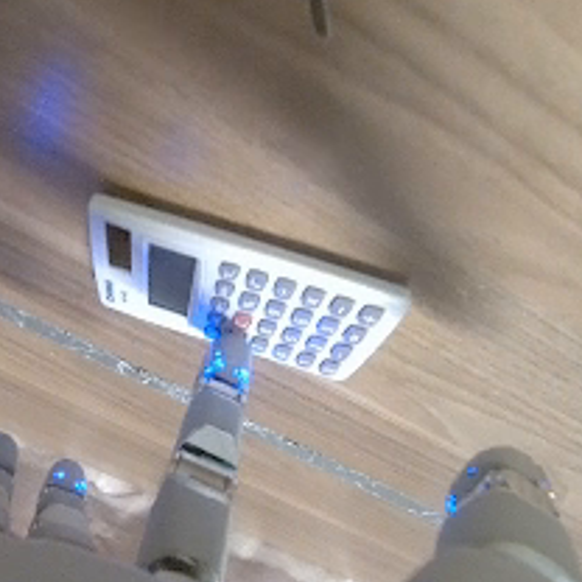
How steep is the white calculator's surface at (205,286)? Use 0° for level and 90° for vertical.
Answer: 3°
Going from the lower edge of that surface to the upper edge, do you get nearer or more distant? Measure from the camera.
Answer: Nearer
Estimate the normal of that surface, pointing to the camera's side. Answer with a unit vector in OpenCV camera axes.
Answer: (-0.21, 0.82, -0.54)
